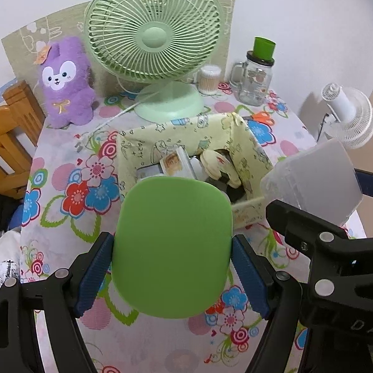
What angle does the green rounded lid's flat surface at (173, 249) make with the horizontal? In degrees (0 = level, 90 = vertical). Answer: 10 deg
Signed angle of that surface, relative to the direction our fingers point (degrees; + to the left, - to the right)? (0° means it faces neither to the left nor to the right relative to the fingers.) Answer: 0
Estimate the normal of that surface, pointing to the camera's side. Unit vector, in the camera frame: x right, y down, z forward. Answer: x=0.09, y=-0.35, z=-0.93
